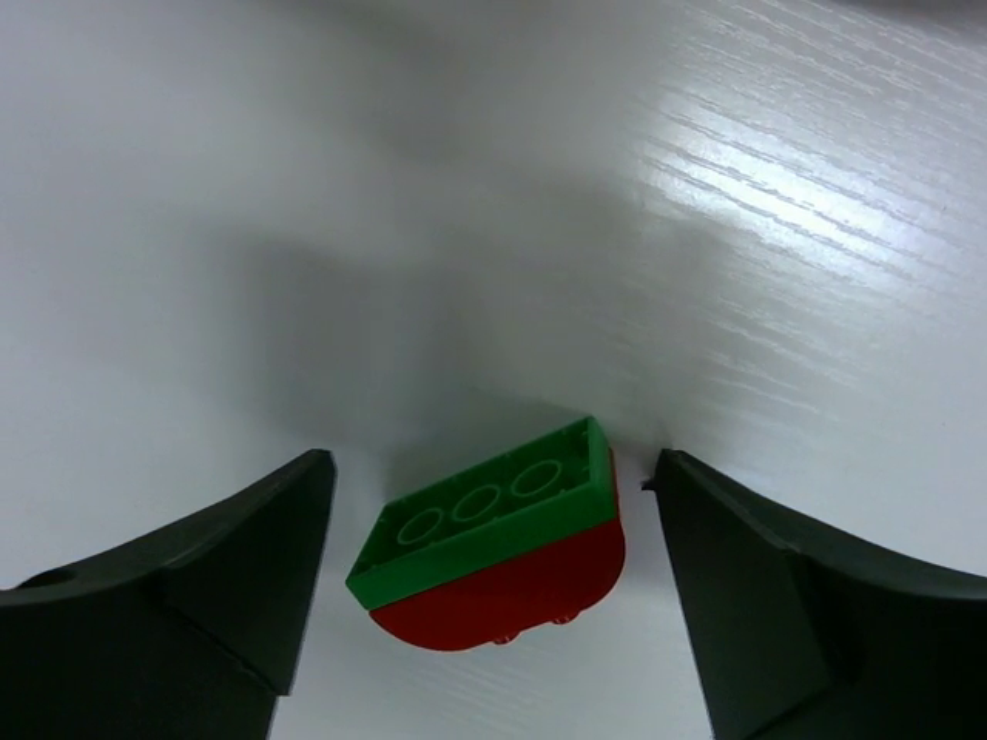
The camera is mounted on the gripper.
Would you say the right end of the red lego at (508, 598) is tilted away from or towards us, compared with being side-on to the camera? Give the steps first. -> Ends: right (634, 556); left (375, 641)
Axis, left to right (right, down, forward): (0.88, -0.39, -0.28)
Result: towards
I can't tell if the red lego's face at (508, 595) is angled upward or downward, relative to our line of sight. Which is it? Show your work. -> Normal (right, down, forward): (-0.12, 0.38, -0.92)
Result: down
